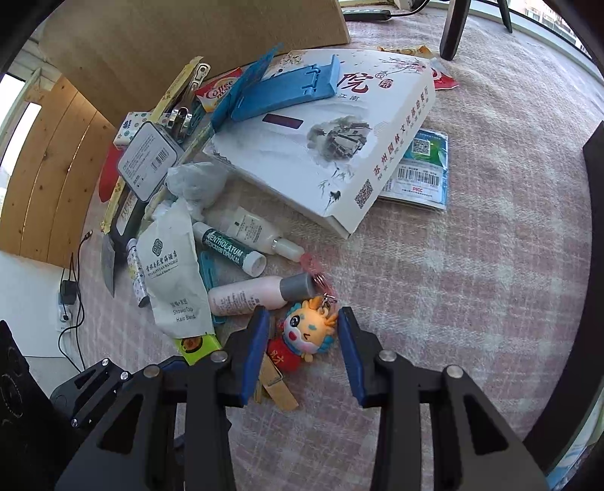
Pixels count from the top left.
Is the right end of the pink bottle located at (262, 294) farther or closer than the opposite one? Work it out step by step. Ends: right (315, 281); left (209, 304)
Axis, left to right (right, down, forward): x=0.94, y=-0.26, z=-0.20
Result: Closer.
